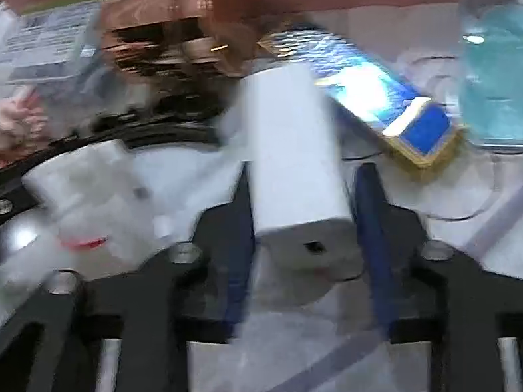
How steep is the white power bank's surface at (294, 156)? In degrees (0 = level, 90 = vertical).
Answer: 2°.
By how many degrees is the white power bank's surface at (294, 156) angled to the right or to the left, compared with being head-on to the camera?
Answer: 16° to the left.
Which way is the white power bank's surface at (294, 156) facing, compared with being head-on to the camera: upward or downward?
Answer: Upward.
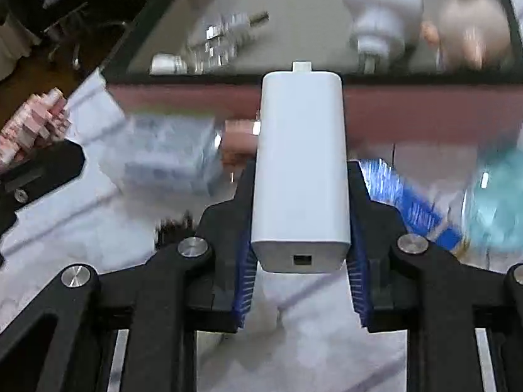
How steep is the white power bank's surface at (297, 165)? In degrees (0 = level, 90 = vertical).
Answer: 12°.
